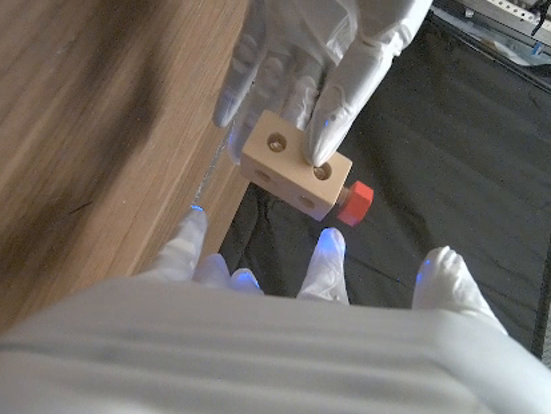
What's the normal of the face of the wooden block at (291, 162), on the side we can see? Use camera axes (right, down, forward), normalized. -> x=0.08, y=-0.42, z=-0.90
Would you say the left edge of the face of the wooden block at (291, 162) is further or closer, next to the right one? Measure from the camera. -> Closer.
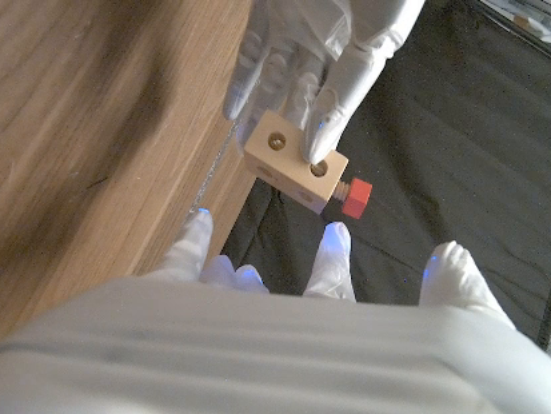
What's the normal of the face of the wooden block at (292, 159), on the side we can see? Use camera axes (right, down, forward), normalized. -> x=0.06, y=-0.28, z=-0.96
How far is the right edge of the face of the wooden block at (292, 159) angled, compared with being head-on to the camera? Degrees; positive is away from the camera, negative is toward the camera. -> 7
